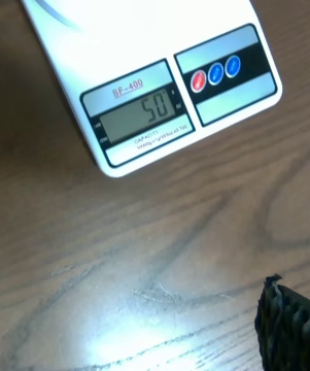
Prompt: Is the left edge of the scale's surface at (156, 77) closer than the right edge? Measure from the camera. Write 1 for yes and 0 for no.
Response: 1

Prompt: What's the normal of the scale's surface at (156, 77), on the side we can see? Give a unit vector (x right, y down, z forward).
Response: x=0.31, y=0.02, z=-0.95

